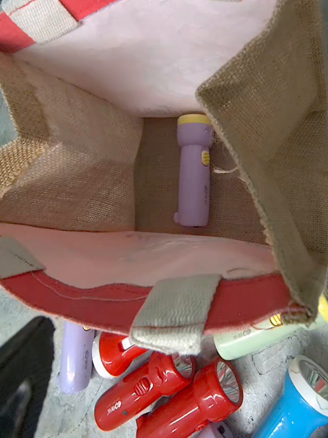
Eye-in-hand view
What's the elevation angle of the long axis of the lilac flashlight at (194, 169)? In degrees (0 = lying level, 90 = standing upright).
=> 6 degrees
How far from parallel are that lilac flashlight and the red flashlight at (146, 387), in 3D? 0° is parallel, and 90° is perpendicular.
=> 56 degrees
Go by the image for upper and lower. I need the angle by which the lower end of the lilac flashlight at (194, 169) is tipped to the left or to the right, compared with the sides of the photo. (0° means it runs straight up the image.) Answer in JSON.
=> {"direction": "none", "degrees": 0}
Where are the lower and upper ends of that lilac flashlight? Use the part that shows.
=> (193, 226) and (194, 113)
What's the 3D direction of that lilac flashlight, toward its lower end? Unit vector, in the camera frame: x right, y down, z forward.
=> x=-0.01, y=1.00, z=0.05
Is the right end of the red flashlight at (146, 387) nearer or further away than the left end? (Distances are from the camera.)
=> Nearer
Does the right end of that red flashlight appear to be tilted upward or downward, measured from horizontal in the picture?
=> Up
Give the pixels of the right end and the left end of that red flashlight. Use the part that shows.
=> (192, 358) and (95, 420)
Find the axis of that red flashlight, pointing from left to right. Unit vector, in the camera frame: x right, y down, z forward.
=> x=0.75, y=-0.53, z=-0.39
